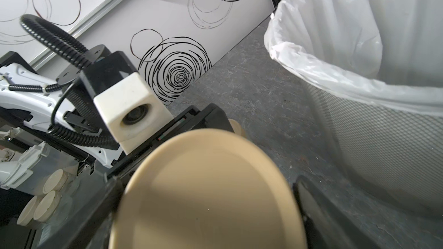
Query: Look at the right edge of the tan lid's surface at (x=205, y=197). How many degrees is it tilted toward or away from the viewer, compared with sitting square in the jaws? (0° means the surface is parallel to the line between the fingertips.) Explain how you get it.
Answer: Normal (right, down, forward): (0.06, -0.20, -0.98)
Line between the fingertips: (1.00, 0.00, 0.06)
Result: 0°.
